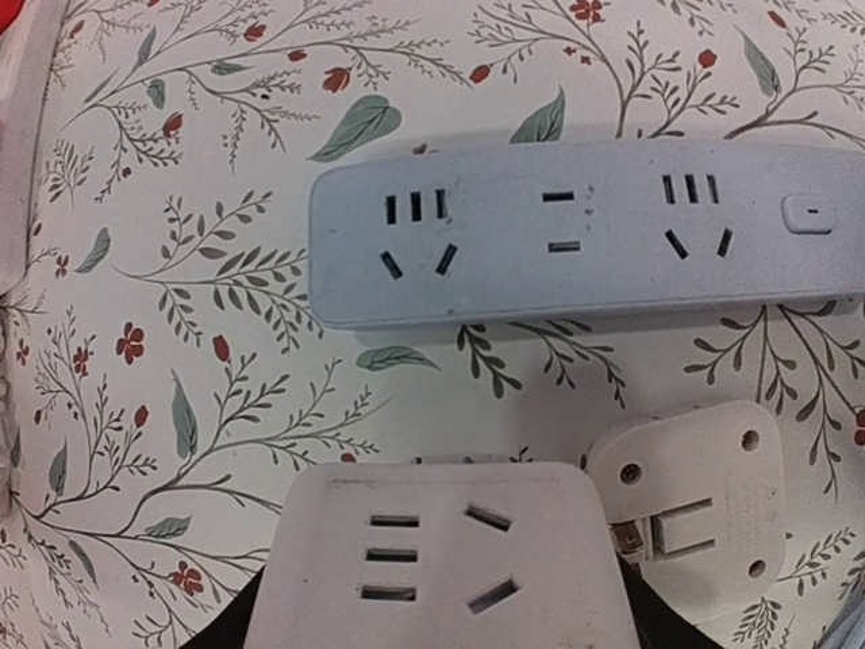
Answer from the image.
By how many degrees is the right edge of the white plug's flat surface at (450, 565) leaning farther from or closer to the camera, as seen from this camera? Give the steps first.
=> Normal (right, down, forward): [0.02, -0.84, -0.54]
Result: 3° farther
